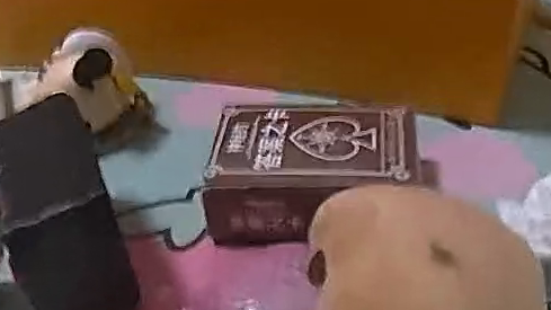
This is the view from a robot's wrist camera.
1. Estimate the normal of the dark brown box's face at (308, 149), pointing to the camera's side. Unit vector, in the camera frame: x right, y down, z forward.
x=-0.08, y=-0.81, z=-0.58
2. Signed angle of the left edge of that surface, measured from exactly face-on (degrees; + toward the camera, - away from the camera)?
-4
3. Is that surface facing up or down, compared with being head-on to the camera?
Up
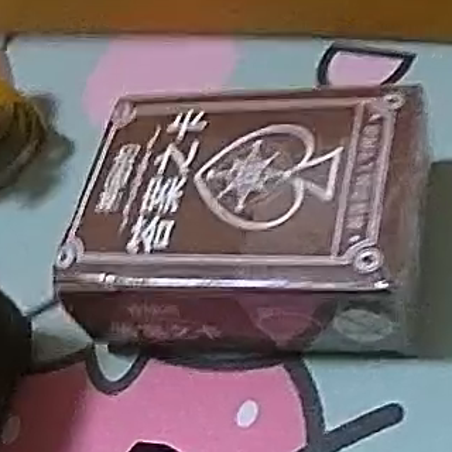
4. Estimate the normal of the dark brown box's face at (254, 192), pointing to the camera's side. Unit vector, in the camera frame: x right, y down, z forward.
x=-0.30, y=-0.59, z=-0.75
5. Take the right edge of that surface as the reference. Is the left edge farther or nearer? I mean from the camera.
Farther
